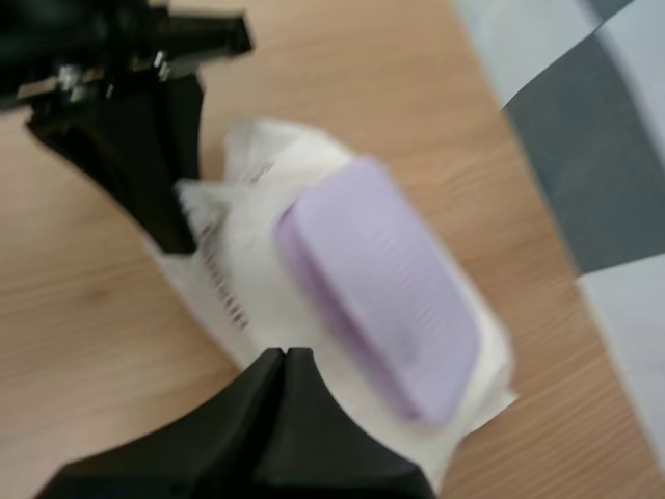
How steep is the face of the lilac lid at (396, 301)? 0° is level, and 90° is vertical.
8 deg

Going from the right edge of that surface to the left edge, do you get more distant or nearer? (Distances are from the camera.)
nearer

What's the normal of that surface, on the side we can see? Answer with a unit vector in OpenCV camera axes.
(0.36, -0.20, -0.91)

